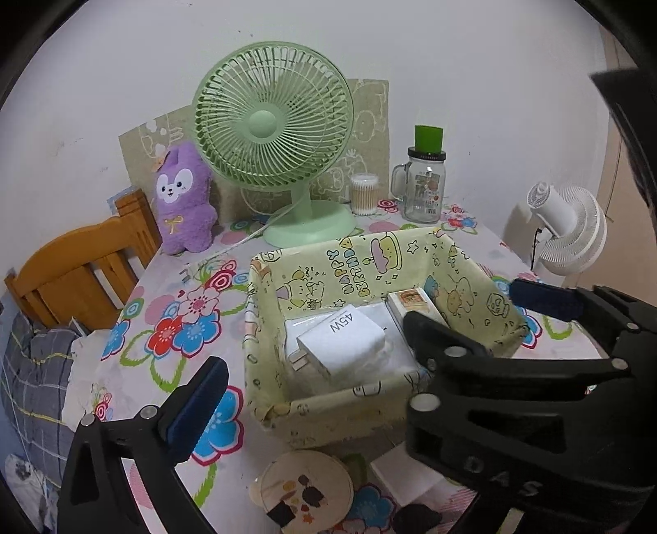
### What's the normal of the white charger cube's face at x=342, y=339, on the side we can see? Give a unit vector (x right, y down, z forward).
x=-0.03, y=-0.75, z=-0.66

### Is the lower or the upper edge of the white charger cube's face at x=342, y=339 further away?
the upper edge

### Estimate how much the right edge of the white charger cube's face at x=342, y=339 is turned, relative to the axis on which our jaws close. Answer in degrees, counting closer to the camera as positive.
2

